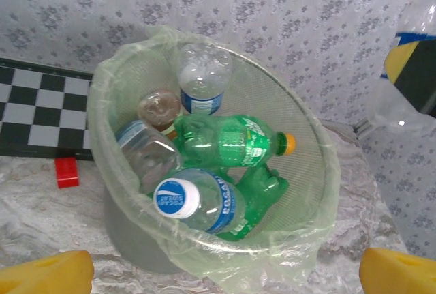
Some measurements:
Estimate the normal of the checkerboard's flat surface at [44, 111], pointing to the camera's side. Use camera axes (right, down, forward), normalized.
x=0.39, y=-0.53, z=-0.75
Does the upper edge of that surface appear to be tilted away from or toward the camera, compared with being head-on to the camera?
Away.
